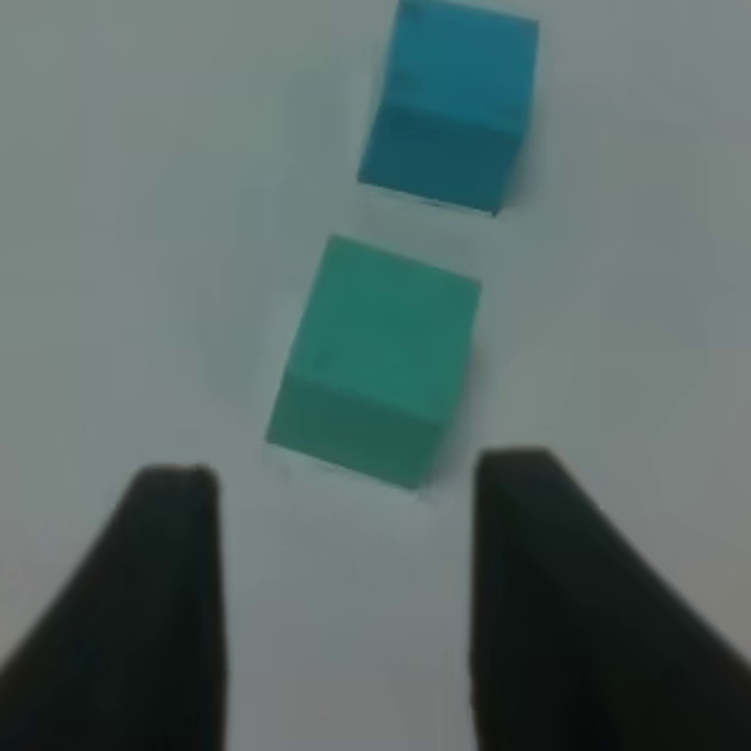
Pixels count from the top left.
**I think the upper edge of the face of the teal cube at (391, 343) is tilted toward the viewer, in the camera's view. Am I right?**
no

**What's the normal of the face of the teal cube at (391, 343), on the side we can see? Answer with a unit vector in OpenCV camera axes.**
x=0.16, y=-0.44, z=-0.89

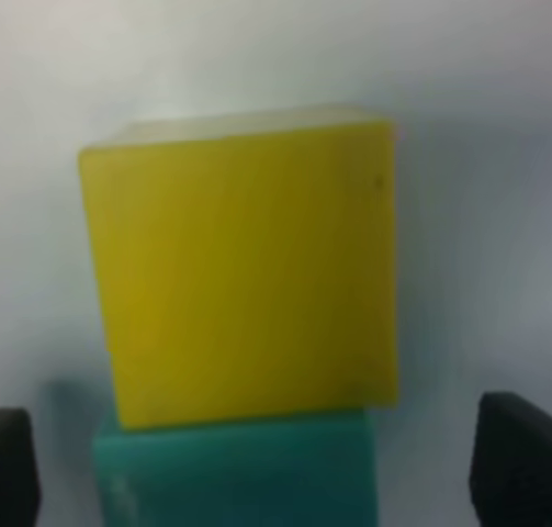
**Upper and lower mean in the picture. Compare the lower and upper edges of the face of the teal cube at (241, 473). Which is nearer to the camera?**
upper

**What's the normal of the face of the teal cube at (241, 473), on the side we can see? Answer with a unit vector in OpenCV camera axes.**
x=0.10, y=0.21, z=-0.97

